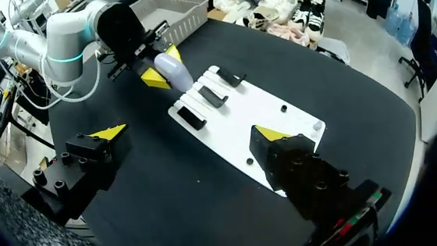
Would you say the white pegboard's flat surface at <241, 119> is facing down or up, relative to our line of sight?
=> Up.
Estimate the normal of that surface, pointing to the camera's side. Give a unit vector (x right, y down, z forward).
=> x=-0.11, y=-0.38, z=-0.92
